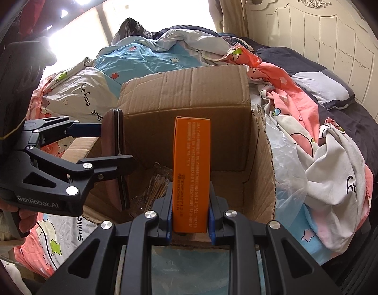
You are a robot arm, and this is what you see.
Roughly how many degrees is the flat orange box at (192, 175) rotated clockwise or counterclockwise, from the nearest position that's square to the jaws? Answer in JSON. {"direction": "CW", "degrees": 2}
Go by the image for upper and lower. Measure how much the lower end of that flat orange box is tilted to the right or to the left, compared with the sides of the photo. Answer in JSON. {"direction": "left", "degrees": 2}
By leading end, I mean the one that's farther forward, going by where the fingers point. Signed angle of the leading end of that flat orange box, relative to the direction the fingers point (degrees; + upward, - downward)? 66
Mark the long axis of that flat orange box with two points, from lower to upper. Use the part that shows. (190, 233) and (195, 116)
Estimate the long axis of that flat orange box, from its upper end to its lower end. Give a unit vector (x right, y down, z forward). [-0.04, 0.99, -0.17]
